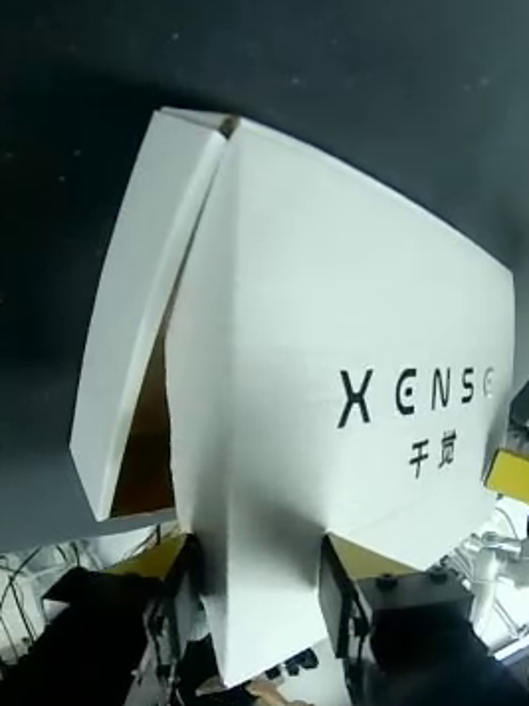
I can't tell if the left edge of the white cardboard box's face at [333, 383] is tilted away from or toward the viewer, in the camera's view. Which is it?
toward
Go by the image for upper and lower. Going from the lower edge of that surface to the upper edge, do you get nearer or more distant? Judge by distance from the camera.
nearer
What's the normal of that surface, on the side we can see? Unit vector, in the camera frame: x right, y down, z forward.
[0.64, 0.13, -0.76]
